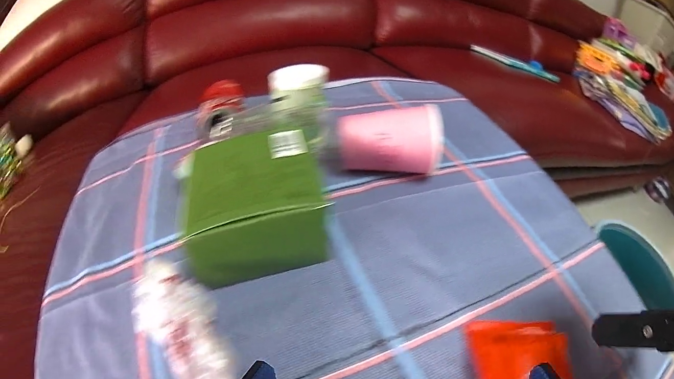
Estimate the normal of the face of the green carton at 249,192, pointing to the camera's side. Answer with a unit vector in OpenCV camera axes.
[-0.01, -0.73, -0.68]
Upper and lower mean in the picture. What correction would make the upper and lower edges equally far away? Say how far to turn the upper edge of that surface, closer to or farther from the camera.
Turn it closer to the camera by 48°.
